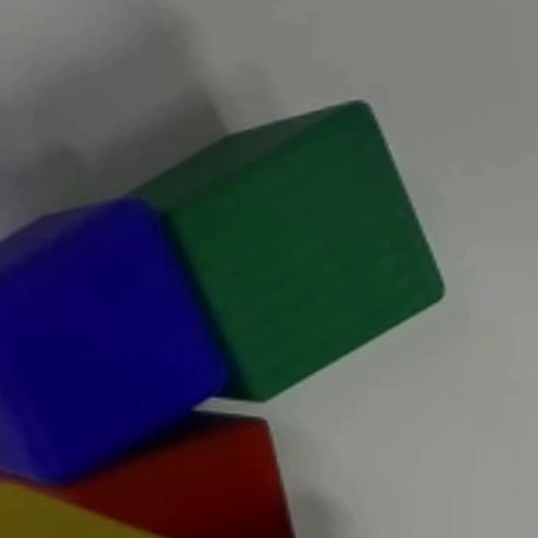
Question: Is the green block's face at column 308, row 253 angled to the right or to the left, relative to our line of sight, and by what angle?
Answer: right by 35 degrees

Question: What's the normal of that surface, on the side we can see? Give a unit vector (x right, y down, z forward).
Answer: (0.56, -0.02, -0.83)

